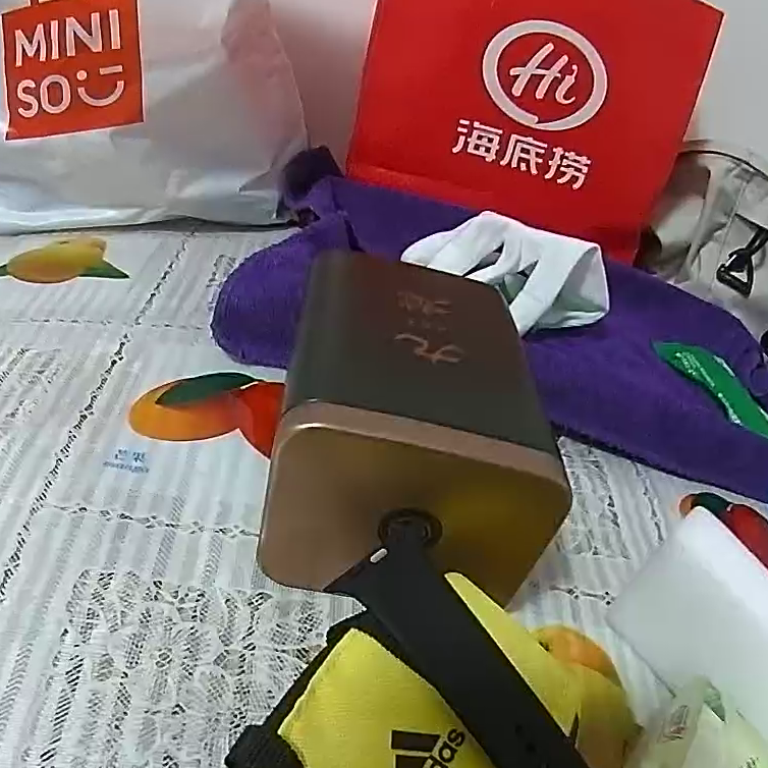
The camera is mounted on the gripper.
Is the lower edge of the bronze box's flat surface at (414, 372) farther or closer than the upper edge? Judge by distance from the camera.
closer
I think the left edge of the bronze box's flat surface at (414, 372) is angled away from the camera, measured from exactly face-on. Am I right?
nope
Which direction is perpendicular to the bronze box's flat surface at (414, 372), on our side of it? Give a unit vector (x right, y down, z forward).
[0.22, -0.81, -0.55]
